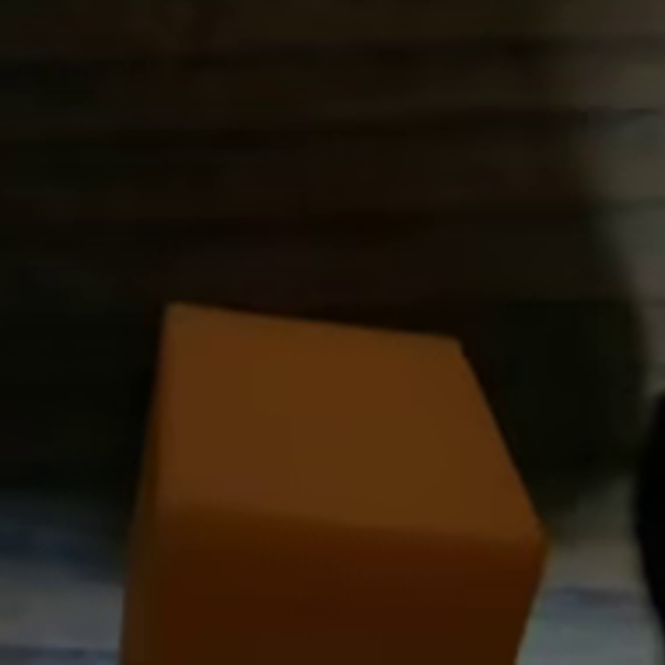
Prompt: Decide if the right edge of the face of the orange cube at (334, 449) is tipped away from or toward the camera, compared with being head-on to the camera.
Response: away

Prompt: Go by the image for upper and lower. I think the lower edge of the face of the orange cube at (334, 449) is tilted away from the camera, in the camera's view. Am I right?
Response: no

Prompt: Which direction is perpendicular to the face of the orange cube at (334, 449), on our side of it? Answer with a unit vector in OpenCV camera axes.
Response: x=0.18, y=-0.87, z=-0.45

